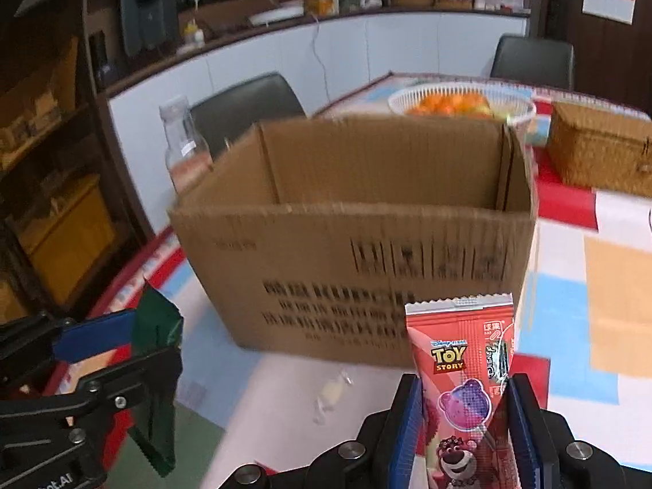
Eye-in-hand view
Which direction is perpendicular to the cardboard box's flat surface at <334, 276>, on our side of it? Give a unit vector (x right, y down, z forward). [-0.32, 0.64, -0.69]
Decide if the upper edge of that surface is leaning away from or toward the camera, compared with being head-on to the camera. toward the camera
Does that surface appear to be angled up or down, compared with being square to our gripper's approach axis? down
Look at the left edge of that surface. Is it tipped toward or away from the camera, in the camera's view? away from the camera
